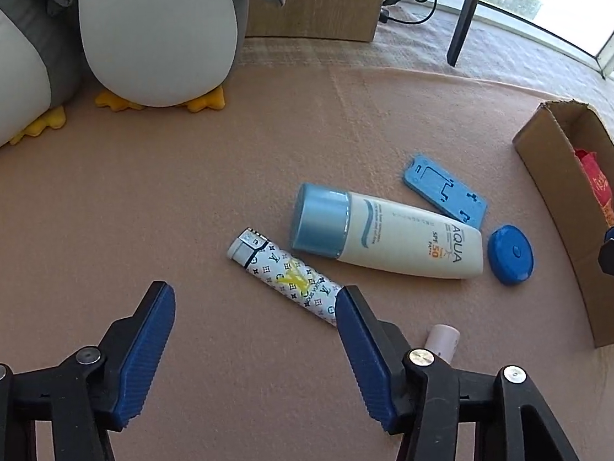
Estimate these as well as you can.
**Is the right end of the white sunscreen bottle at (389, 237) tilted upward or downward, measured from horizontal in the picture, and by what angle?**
down by 13°

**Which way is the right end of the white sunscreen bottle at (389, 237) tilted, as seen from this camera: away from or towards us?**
away

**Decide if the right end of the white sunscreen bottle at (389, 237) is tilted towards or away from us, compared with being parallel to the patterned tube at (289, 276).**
away

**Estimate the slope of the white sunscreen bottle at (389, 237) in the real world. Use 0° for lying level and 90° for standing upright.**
2°

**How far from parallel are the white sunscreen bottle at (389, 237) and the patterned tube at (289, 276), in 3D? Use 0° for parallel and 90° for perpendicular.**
25°

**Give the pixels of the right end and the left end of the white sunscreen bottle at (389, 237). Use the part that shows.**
(485, 259) and (293, 214)

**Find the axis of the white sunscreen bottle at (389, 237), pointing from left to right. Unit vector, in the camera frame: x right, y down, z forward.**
x=0.96, y=0.22, z=0.19

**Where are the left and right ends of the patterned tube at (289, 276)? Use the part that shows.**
(236, 237) and (343, 314)

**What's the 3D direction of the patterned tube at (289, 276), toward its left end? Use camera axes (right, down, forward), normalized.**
x=-0.82, y=-0.57, z=0.05

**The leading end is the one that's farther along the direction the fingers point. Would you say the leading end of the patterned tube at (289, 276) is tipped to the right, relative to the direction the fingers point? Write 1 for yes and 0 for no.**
0

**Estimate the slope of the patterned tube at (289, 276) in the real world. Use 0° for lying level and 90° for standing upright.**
0°

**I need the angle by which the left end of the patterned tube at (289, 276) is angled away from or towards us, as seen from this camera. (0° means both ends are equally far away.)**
away by 1°

